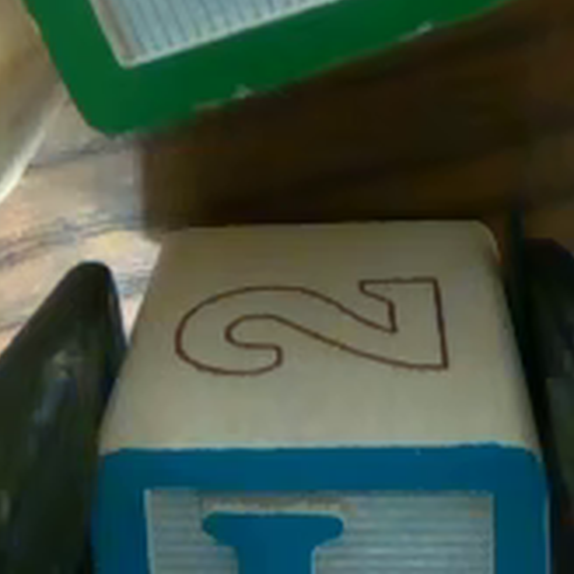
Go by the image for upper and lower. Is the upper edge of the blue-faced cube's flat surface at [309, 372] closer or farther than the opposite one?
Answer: farther
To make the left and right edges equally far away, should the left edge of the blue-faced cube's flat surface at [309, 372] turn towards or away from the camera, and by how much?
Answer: turn it towards the camera by 4 degrees
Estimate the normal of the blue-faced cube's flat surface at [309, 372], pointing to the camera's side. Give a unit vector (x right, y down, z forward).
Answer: [-0.05, -0.84, -0.55]
